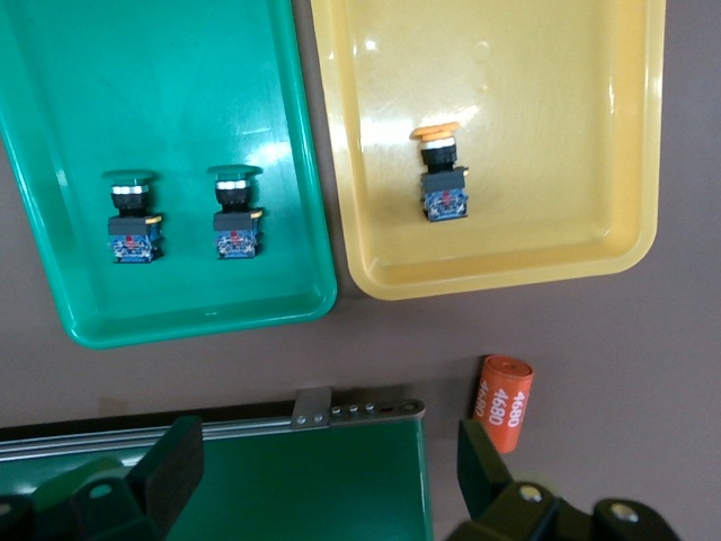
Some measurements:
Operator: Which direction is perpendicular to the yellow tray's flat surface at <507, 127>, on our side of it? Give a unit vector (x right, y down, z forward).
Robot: [-0.01, 0.25, -0.97]
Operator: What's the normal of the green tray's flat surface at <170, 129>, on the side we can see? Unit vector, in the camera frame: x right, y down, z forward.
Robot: [-0.01, 0.22, -0.97]
